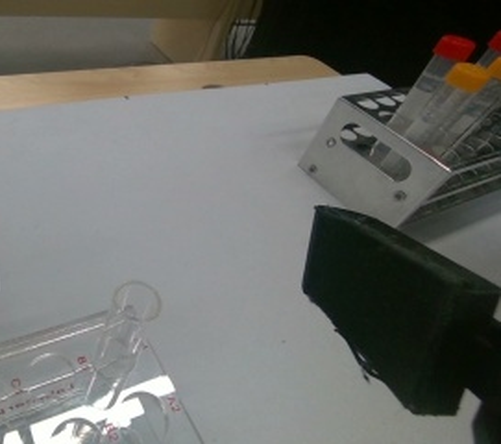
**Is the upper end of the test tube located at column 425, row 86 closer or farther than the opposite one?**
closer

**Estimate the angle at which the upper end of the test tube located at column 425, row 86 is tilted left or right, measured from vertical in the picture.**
right by 35 degrees

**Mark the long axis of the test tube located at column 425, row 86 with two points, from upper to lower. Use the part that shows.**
column 460, row 36 and column 394, row 130

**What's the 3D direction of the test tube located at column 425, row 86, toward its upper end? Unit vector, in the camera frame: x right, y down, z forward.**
[0.35, -0.73, -0.59]

